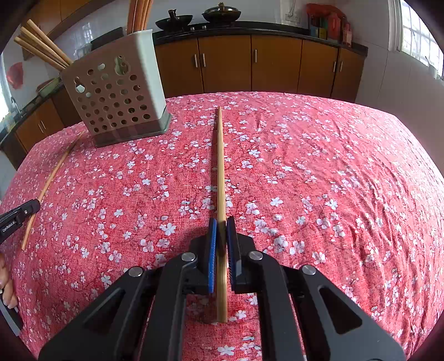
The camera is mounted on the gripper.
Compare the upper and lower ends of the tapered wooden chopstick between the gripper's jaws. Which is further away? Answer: Upper
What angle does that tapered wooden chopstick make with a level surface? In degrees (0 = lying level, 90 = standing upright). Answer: 0°
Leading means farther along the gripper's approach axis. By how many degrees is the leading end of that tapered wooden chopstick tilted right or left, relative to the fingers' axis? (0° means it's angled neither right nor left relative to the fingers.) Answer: Left by 1°
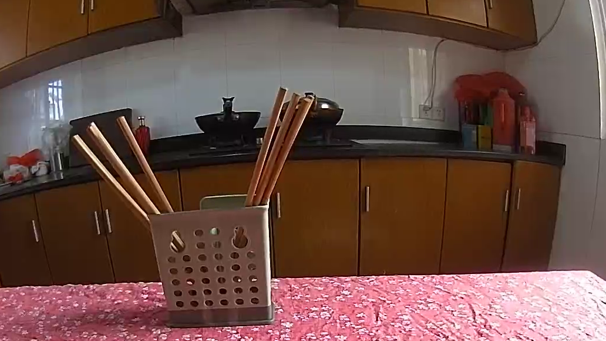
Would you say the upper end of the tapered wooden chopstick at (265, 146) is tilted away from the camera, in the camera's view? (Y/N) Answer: N
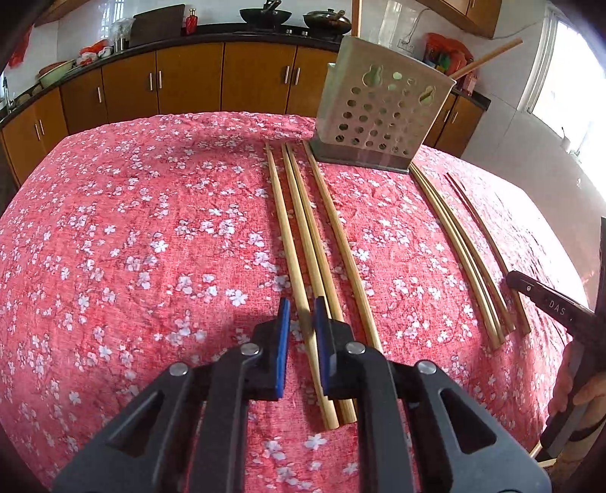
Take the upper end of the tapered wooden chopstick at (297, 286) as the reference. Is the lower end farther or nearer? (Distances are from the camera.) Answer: Nearer
